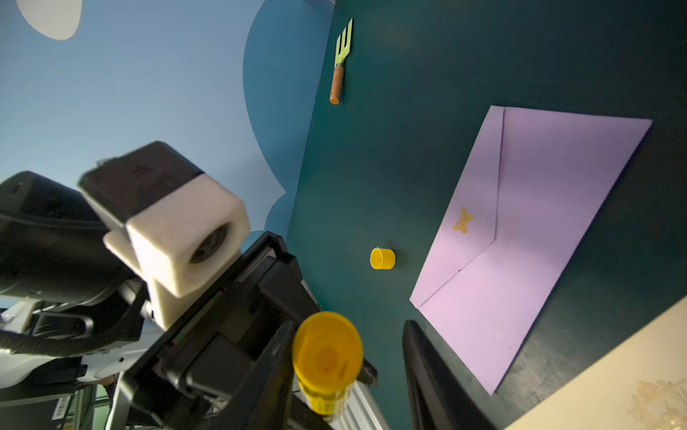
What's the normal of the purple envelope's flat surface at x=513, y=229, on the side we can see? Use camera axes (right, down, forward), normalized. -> [-0.85, -0.13, -0.52]
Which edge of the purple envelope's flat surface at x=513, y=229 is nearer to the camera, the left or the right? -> Right
